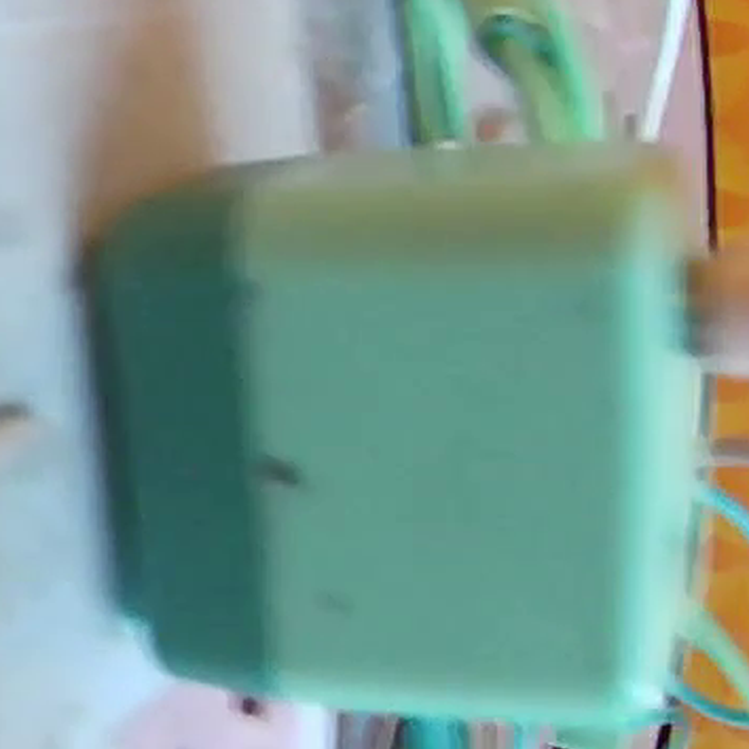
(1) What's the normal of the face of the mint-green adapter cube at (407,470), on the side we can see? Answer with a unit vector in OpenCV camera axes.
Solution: x=-0.15, y=0.34, z=-0.93
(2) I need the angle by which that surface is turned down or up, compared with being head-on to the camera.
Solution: Down by 24 degrees.
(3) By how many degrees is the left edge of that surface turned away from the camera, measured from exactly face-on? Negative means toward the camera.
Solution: 8
